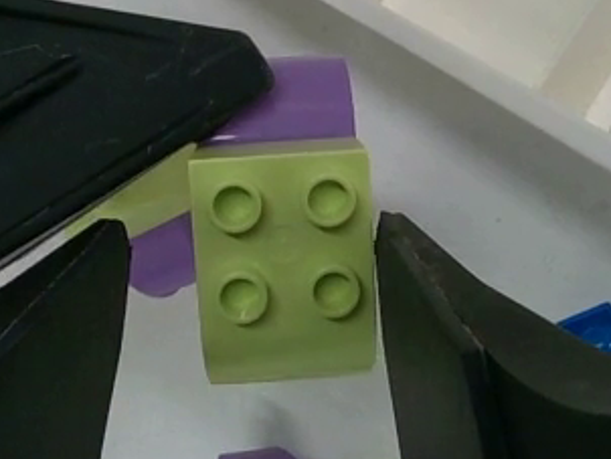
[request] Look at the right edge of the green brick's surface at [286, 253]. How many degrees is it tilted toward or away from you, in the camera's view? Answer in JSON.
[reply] {"direction": "none", "degrees": 0}
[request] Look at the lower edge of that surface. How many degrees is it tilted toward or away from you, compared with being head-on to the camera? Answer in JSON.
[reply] {"direction": "away", "degrees": 12}
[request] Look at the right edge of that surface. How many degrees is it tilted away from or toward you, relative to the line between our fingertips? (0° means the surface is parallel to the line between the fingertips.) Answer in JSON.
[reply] {"direction": "none", "degrees": 0}
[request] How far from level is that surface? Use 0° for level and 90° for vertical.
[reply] 41 deg.
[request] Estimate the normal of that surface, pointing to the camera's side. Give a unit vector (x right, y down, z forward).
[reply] [0.03, 0.17, -0.98]
